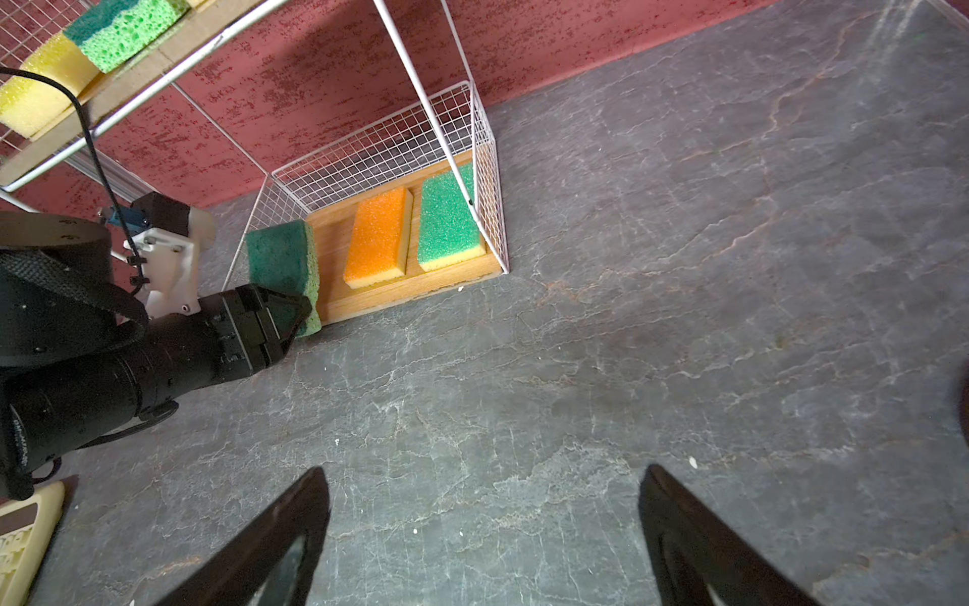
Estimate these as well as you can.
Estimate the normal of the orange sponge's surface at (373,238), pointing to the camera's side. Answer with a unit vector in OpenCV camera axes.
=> (-0.34, -0.48, -0.81)
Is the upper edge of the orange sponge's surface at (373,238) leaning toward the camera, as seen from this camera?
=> No
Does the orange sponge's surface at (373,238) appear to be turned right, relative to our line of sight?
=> No
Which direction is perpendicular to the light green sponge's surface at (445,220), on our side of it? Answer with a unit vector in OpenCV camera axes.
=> (-0.34, -0.48, -0.81)
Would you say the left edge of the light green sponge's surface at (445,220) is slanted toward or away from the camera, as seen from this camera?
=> Away
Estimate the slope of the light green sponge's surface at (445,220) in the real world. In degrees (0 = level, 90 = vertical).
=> 1°
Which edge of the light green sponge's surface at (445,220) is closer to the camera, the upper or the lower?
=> The lower edge
